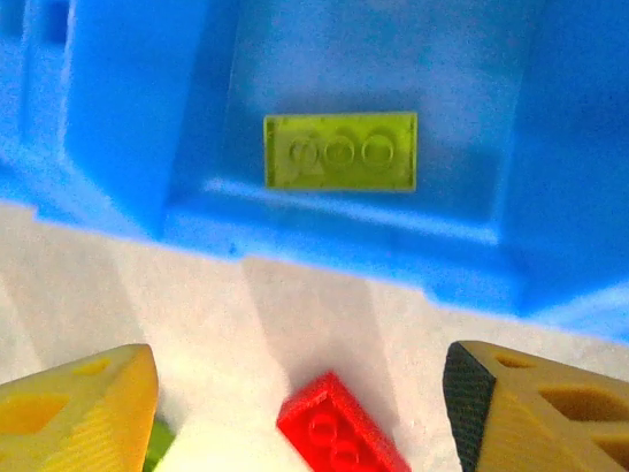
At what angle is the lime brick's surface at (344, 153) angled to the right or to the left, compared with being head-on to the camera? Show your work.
Normal (right, down, forward): x=-0.13, y=0.10, z=-0.99
Result: Left by 4 degrees
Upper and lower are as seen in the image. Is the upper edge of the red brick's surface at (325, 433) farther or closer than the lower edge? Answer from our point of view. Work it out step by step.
Normal (right, down, forward): x=-0.04, y=0.18, z=-0.98
Result: Closer
